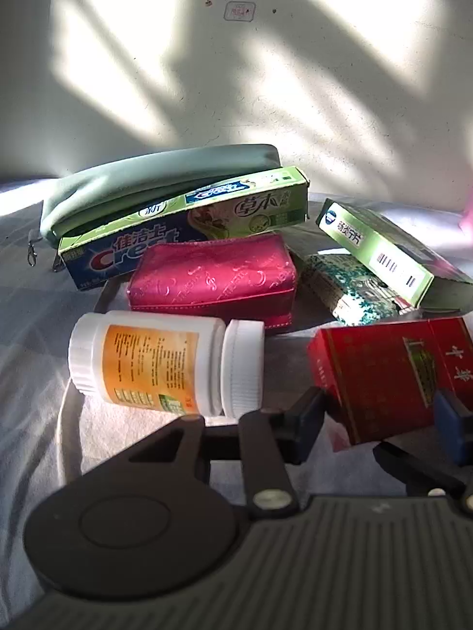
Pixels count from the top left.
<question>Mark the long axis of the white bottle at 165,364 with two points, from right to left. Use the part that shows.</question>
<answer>263,379 and 69,344</answer>
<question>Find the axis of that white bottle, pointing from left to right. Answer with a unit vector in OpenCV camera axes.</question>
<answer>[0.98, 0.14, -0.13]</answer>
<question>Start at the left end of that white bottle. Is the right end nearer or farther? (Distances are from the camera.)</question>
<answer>Nearer</answer>
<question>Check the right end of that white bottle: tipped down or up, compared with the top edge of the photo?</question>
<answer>Down</answer>
